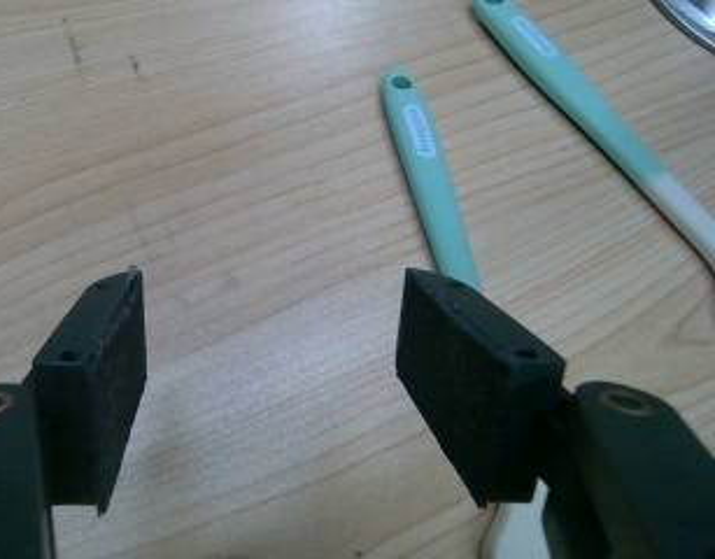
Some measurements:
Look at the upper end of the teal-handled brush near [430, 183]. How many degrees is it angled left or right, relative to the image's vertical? 18 deg left.
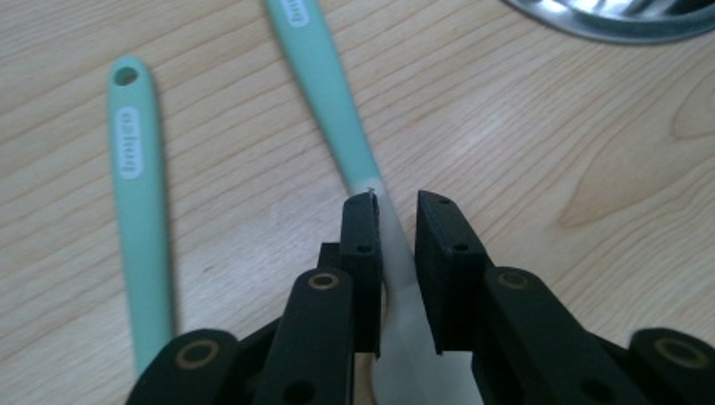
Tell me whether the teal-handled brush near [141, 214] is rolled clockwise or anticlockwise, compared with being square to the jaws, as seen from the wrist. Anticlockwise.
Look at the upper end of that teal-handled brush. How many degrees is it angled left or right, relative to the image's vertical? 6 deg left.
